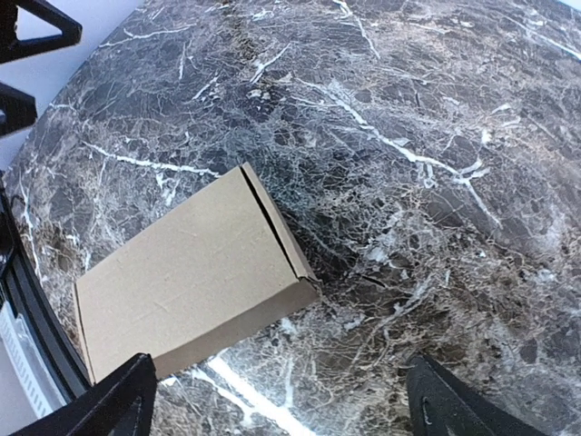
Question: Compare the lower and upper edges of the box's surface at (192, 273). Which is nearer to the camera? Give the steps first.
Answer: Normal (right, down, forward): [-0.26, -0.35, -0.90]
Result: lower

